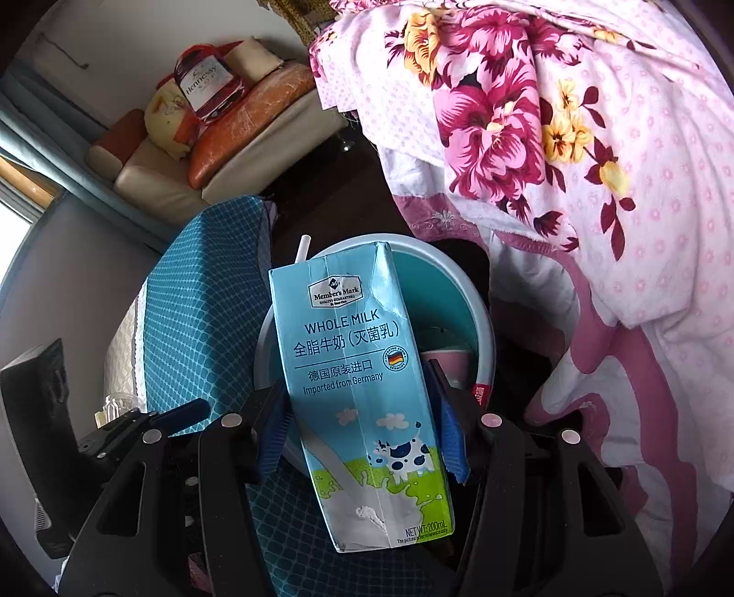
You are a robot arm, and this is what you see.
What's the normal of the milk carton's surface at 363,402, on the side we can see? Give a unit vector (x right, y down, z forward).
x=-0.08, y=-0.23, z=-0.97
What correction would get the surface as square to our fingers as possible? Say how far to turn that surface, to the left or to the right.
turn it 6 deg right
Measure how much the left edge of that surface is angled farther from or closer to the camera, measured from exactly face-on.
5 deg farther
